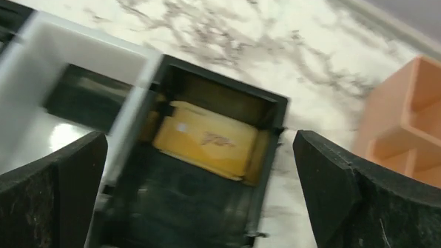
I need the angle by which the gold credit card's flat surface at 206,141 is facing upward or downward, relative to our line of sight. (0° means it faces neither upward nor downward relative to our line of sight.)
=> Up by 10°.
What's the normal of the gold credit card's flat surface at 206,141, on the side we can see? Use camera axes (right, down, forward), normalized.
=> (0.12, -0.23, -0.97)
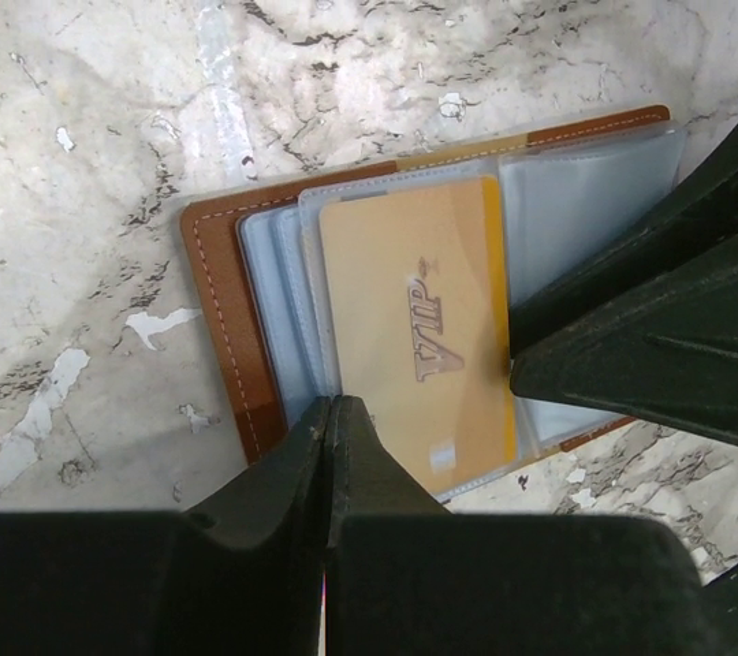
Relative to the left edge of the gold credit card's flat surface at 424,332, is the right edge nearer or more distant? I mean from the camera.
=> More distant.
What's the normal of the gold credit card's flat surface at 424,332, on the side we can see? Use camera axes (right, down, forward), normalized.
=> (0.46, 0.19, -0.87)
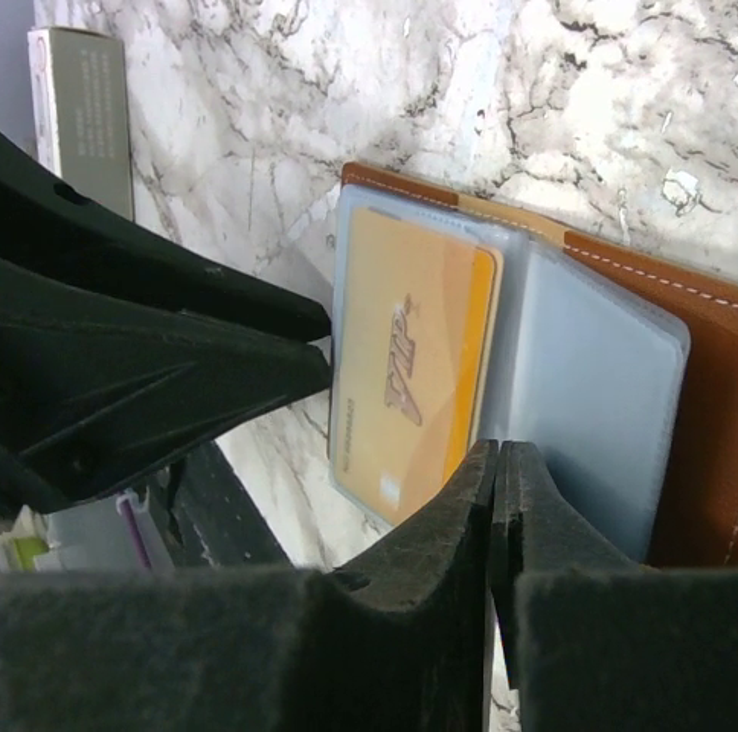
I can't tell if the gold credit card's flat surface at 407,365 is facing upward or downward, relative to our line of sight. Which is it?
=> Down.
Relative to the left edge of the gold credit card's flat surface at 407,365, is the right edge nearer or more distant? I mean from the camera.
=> Nearer.
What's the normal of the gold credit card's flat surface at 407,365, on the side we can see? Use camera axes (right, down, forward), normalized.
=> (-0.84, 0.15, -0.52)
